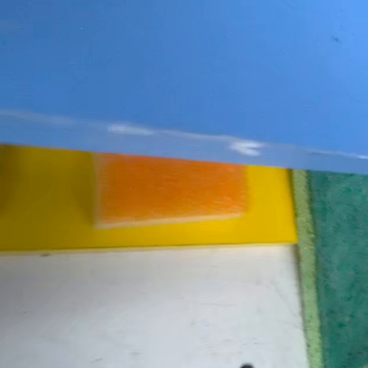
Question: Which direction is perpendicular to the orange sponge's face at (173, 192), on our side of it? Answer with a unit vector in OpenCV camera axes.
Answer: (0.28, -0.18, -0.94)

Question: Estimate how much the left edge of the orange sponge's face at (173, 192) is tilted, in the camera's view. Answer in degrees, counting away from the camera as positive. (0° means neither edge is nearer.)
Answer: -15

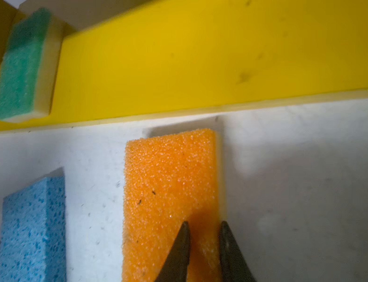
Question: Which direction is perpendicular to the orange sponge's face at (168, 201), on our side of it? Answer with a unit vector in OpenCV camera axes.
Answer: (-0.44, -0.18, -0.88)

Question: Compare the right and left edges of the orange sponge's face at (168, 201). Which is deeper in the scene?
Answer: left

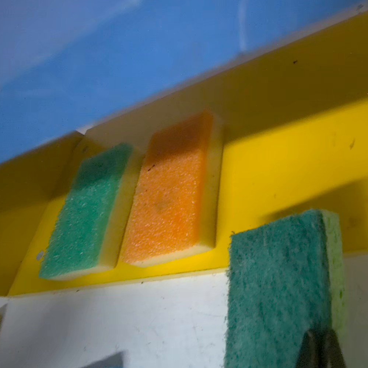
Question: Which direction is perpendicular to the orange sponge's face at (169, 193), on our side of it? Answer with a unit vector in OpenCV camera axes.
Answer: (-0.70, -0.42, -0.57)

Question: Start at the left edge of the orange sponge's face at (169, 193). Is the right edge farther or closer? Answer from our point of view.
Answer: closer

